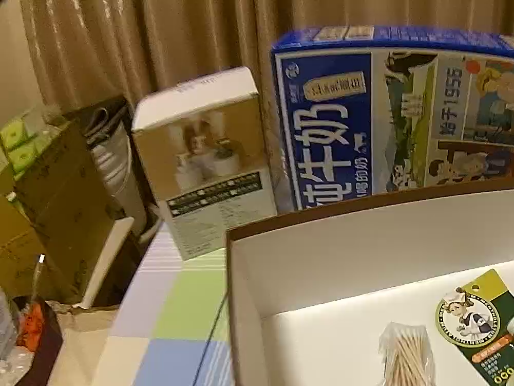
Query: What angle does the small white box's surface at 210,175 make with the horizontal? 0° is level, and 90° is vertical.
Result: 90 degrees
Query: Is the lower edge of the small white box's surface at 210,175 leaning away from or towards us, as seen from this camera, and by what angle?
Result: Away by 28 degrees
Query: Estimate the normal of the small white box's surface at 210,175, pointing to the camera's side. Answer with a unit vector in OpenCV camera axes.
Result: (0.14, 0.51, -0.85)
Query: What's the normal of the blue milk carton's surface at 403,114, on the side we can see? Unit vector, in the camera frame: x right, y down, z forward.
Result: (-0.22, 0.58, -0.78)
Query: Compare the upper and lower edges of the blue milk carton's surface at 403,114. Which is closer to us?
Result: Upper
